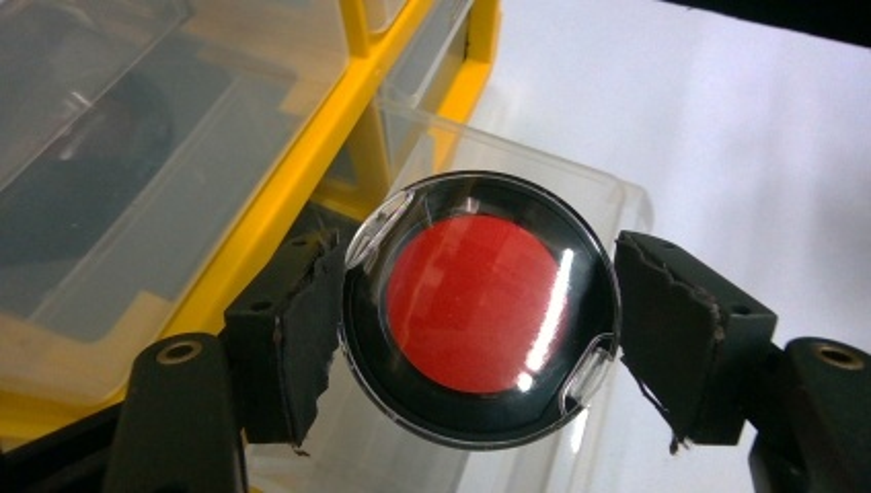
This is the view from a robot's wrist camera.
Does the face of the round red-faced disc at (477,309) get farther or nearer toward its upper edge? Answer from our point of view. farther
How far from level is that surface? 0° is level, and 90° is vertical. 6 degrees
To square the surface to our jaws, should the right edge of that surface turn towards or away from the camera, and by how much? 0 degrees
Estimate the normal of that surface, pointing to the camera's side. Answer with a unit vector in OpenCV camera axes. x=0.00, y=-0.35, z=-0.94
